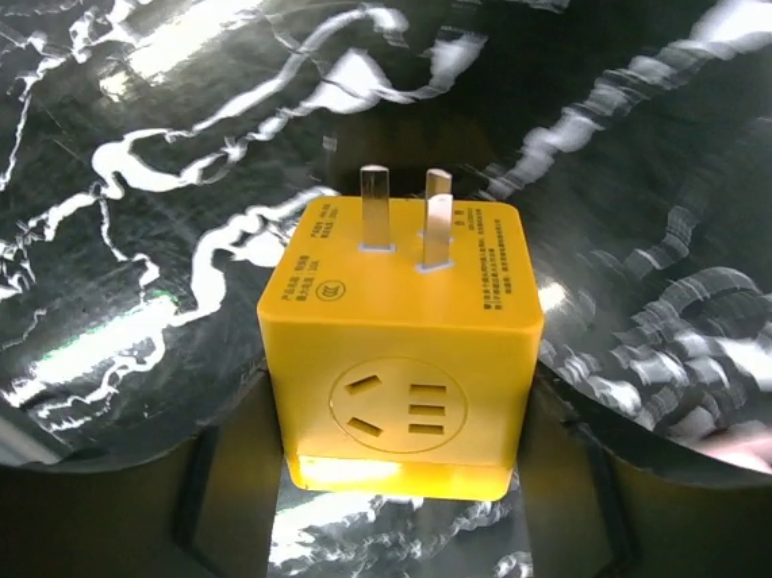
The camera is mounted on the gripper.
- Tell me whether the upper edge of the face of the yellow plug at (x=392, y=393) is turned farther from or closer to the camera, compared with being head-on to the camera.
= closer
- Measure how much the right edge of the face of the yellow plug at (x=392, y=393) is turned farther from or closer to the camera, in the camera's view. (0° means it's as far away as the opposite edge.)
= closer by 6°
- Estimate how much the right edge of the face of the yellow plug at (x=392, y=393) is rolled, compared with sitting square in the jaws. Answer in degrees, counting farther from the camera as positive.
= -3
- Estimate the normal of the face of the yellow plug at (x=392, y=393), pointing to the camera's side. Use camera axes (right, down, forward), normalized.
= x=-0.09, y=0.52, z=-0.85
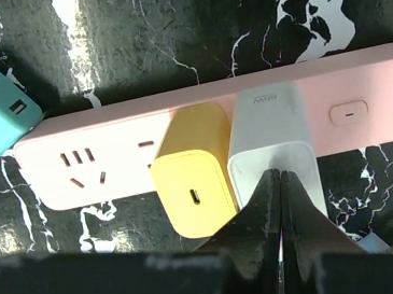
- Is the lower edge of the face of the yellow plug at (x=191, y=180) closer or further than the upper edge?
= further
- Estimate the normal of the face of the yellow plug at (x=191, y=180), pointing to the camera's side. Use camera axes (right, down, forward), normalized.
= x=-0.13, y=0.53, z=-0.83
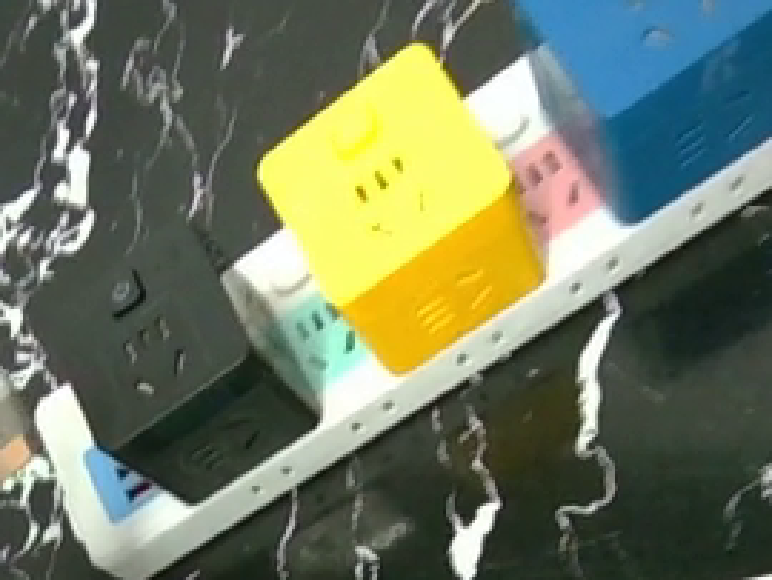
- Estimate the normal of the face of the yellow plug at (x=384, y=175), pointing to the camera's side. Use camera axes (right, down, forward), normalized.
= x=-0.27, y=-0.39, z=-0.88
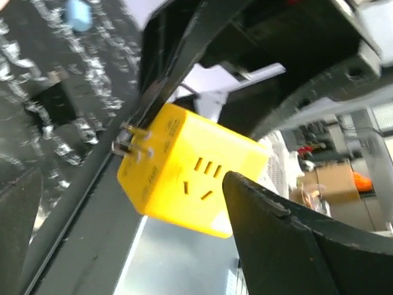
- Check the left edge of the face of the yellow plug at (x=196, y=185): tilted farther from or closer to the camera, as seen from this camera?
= closer
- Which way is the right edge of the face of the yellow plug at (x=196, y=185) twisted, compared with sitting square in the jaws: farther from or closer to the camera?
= farther
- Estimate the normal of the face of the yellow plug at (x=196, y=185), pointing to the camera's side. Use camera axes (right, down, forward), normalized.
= x=0.45, y=0.25, z=-0.86
